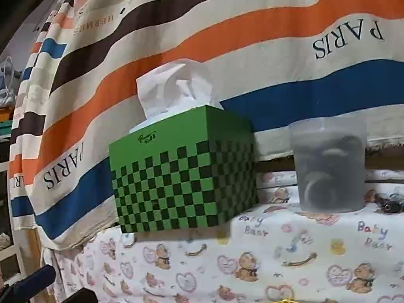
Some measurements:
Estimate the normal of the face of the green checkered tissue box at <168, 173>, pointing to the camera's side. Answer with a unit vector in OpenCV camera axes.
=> (-0.53, 0.00, -0.85)
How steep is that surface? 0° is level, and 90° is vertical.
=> 87 degrees
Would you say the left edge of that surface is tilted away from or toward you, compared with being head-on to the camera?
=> Away from me
